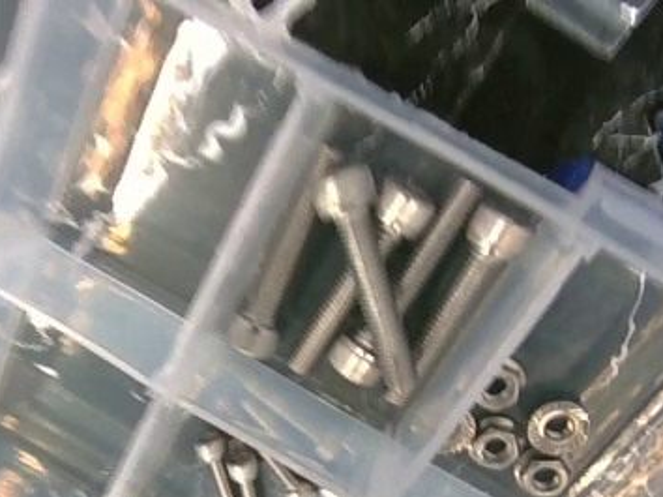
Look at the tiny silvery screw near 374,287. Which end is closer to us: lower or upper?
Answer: upper
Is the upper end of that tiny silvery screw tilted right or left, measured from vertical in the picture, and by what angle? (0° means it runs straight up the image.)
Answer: 17 degrees left
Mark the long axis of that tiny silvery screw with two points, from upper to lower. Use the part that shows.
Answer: 339,170 and 407,400
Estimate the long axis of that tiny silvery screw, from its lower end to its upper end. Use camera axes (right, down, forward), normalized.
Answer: [-0.32, -0.93, -0.21]
